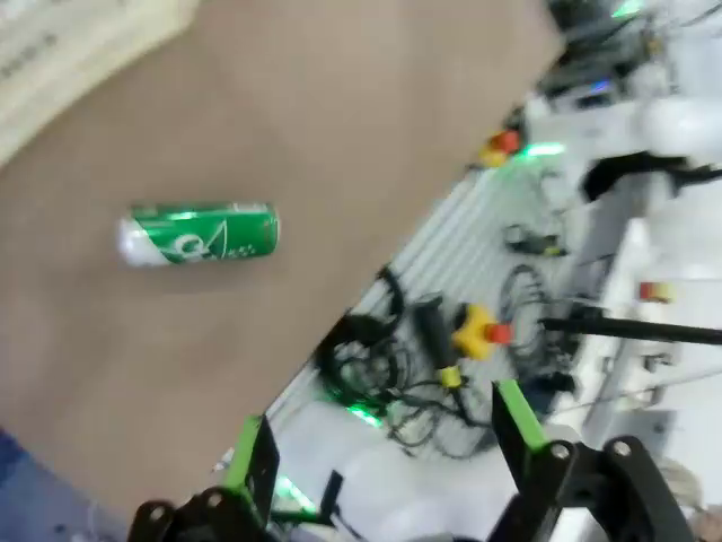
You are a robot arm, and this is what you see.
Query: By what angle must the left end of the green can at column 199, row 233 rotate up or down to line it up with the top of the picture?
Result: Turn it up by 3°.
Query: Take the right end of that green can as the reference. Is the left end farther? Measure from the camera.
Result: No.
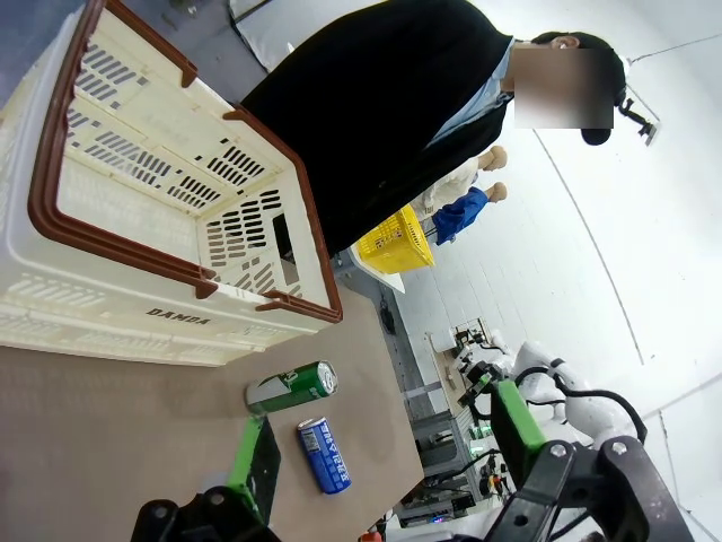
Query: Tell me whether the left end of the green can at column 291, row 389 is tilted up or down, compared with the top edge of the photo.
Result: Down.
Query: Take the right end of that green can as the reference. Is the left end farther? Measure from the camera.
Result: Yes.
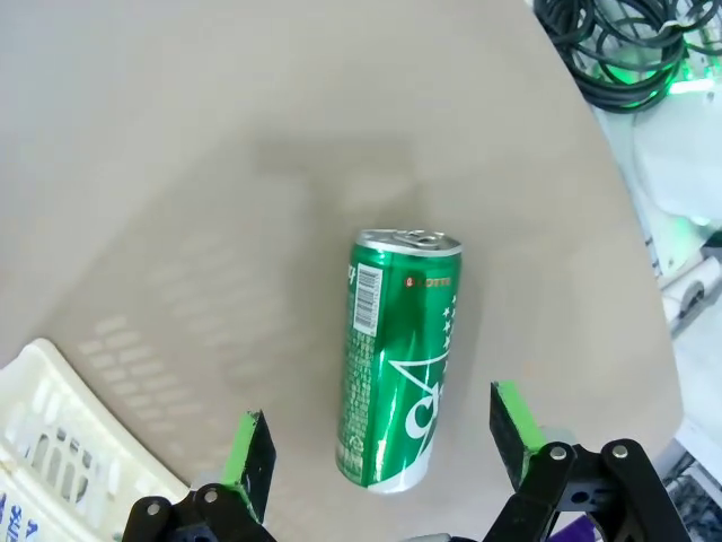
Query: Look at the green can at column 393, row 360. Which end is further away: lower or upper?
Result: Lower.
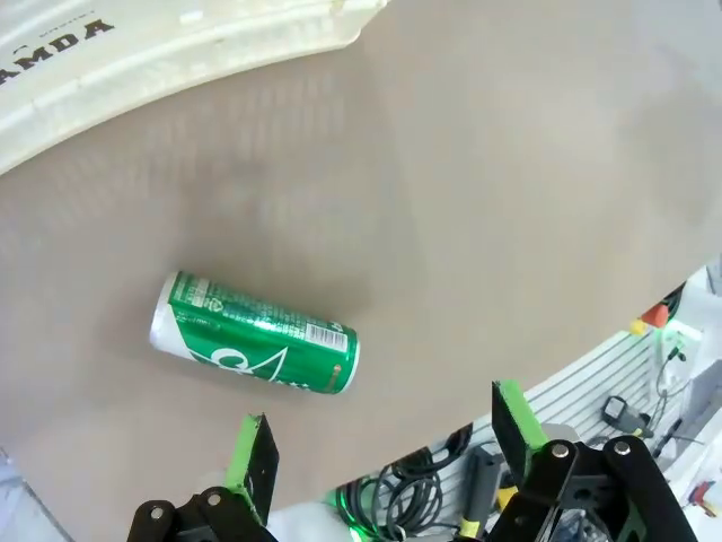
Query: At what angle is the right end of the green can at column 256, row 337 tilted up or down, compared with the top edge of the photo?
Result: Down by 19°.
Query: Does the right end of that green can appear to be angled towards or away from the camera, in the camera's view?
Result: Away.
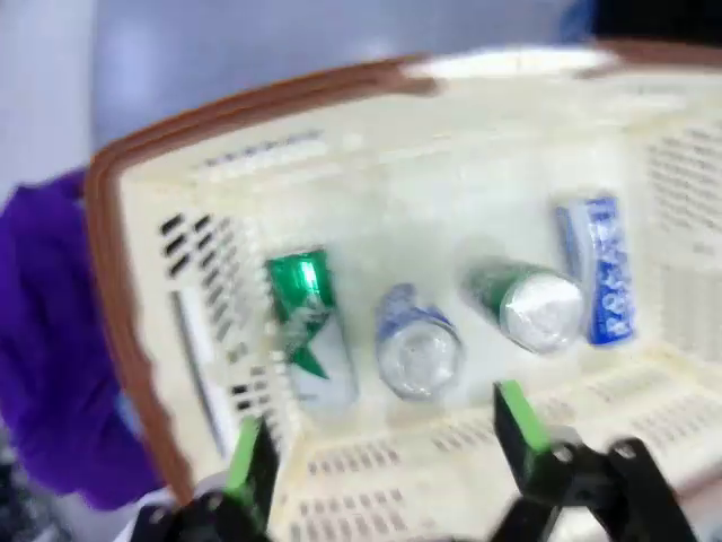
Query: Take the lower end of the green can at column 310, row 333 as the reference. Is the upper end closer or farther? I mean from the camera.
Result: Closer.
